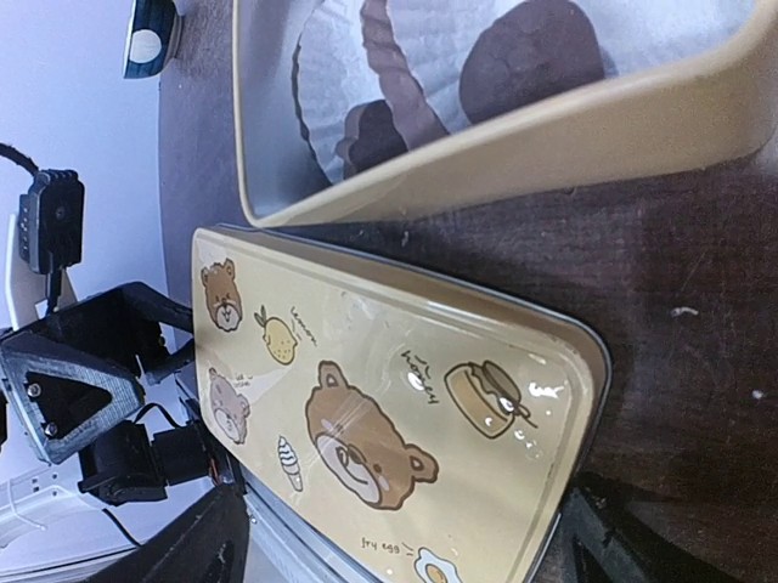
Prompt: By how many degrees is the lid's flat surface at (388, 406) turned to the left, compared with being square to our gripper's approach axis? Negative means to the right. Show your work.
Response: Normal (right, down, forward): [-0.67, 0.16, -0.72]
Fingers: [0.02, -0.41, 0.91]
Result: 42

